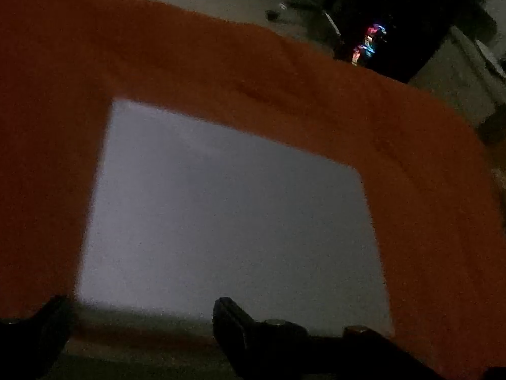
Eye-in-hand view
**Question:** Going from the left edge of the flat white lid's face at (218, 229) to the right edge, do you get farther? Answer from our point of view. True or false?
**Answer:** True

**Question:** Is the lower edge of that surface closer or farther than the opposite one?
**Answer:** Closer

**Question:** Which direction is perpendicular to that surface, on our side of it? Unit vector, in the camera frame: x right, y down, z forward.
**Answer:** x=0.46, y=-0.54, z=-0.71

